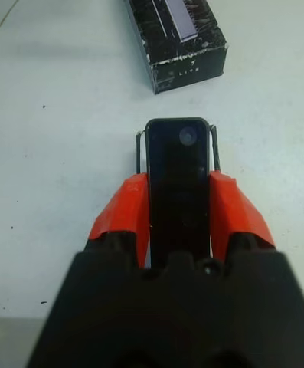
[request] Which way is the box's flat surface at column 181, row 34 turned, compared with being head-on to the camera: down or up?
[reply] up
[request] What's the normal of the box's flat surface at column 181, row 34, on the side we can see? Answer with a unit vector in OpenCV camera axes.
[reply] (-0.13, -0.35, -0.93)
